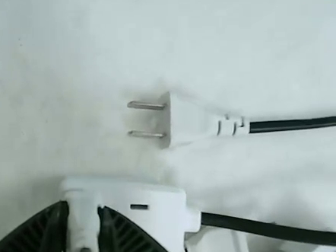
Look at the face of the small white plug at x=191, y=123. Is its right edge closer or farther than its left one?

Farther

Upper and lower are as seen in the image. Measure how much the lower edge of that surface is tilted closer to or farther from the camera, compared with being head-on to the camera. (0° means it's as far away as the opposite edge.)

Closer to the camera by 11°

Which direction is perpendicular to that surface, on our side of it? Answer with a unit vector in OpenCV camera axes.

[0.22, -0.18, -0.96]

